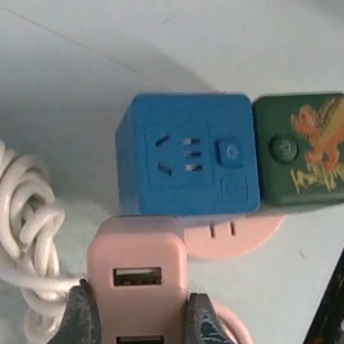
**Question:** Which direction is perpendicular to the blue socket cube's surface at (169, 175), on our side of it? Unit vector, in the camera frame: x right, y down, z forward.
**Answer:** (0.22, -0.18, -0.96)

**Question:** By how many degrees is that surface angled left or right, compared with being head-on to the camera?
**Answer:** Right by 12°

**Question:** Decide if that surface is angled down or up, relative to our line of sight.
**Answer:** Up

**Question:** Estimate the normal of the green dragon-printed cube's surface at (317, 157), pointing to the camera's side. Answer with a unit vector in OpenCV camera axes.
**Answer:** (0.21, -0.18, -0.96)

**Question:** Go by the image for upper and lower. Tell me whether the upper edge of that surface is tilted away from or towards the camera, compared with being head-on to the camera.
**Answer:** Away

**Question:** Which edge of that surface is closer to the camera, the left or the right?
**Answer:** Left

